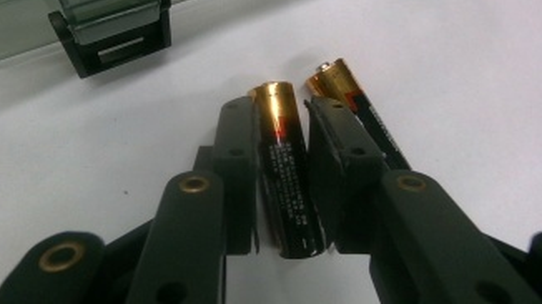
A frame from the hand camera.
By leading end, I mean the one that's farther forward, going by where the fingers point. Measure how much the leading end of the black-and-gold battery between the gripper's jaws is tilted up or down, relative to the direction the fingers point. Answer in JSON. {"direction": "up", "degrees": 61}
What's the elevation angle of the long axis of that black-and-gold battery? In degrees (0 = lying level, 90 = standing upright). 2°
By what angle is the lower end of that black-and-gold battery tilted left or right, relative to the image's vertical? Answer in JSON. {"direction": "right", "degrees": 9}
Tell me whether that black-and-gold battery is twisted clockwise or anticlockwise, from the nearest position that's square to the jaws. anticlockwise
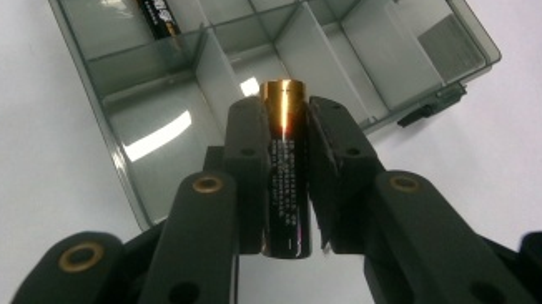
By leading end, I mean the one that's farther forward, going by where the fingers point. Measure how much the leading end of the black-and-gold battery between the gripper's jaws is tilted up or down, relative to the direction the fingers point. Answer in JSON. {"direction": "up", "degrees": 59}
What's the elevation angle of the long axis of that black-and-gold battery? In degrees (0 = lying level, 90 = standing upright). 6°
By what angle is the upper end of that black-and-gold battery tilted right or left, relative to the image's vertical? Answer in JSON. {"direction": "none", "degrees": 0}
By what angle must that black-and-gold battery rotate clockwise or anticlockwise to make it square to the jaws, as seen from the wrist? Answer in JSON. {"turn": "anticlockwise", "degrees": 2}
